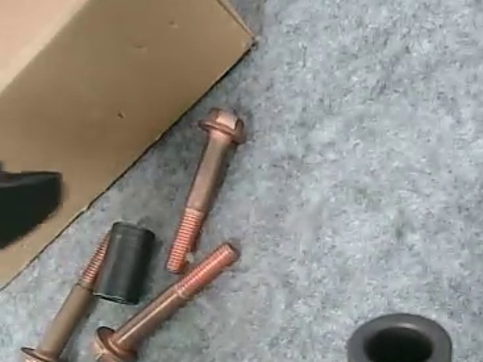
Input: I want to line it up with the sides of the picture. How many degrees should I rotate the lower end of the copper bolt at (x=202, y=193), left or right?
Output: turn it right by 20°
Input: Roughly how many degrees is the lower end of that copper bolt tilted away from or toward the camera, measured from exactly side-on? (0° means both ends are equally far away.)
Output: toward the camera by 7°
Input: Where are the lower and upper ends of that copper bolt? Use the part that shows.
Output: (x=173, y=272) and (x=230, y=113)
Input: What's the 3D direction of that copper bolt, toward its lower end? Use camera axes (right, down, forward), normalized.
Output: (-0.34, 0.93, -0.16)
